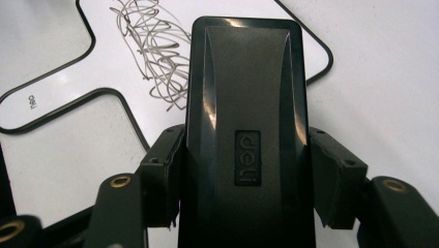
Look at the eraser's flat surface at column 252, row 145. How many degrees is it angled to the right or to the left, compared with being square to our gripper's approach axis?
right by 1°
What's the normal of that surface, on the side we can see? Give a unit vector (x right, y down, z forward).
x=0.02, y=-0.22, z=-0.98
